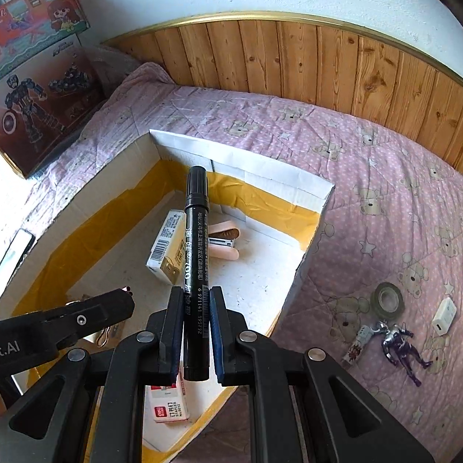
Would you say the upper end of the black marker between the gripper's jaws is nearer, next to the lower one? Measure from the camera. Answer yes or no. no
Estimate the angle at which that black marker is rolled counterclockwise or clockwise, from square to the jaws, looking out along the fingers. 0 deg
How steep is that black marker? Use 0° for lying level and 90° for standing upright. 7 deg
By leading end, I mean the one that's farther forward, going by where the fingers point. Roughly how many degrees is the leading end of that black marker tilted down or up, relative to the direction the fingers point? 51 deg up
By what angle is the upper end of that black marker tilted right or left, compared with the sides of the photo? 0 deg
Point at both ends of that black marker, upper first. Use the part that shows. x=196, y=166 and x=197, y=381
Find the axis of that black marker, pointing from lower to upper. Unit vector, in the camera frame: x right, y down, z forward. x=-0.07, y=-0.91, z=0.42
